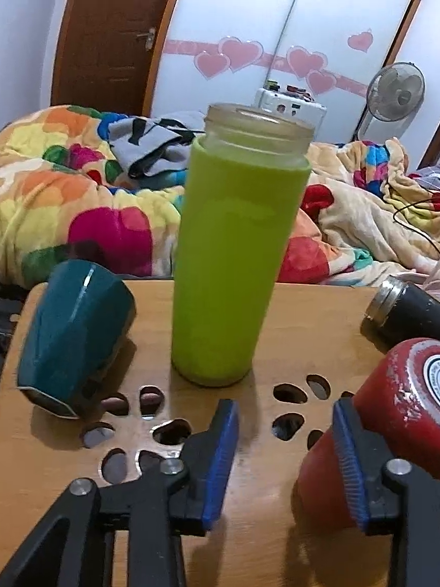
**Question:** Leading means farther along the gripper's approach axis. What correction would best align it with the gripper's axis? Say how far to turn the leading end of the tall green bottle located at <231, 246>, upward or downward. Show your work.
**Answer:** Ends: lower <205, 385>; upper <267, 111>
Axis, upper to lower (right, down, forward): [-0.15, 0.77, 0.63]
Fingers: [0.20, -0.15, 0.97]
Result: turn it 62° upward

